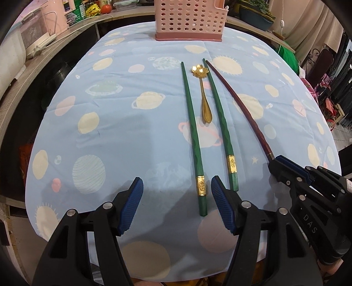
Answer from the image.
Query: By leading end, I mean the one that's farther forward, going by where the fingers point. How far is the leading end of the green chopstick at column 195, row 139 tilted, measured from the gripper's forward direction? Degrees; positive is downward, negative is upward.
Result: -49
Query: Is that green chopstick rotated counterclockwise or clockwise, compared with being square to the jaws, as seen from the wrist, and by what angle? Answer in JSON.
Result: {"direction": "CCW", "degrees": 5}
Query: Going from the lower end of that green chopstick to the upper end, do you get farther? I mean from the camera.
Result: Yes.
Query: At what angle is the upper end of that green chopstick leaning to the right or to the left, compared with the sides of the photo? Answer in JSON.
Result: {"direction": "left", "degrees": 8}
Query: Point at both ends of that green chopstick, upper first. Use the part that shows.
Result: column 182, row 62 and column 203, row 216
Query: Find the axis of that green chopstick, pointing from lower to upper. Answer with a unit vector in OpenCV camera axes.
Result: x=-0.06, y=-0.90, z=0.44
